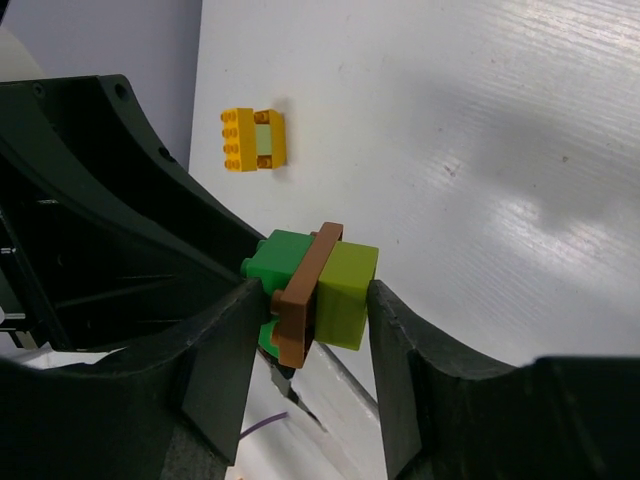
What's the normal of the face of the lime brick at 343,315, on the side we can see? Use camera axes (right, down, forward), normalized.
[-0.20, 0.42, -0.88]

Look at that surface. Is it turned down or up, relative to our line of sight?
down

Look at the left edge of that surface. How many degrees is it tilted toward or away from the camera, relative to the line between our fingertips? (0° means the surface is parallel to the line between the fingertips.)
10° away

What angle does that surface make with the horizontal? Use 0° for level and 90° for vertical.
40°

